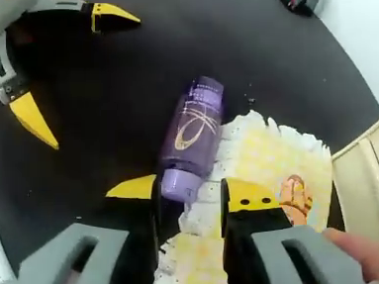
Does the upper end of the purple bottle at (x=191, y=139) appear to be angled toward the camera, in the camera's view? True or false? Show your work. Ends: upper (x=207, y=77); lower (x=174, y=200)
Axis, lower to upper (right, down, forward): x=0.24, y=-0.89, z=0.39
Result: false
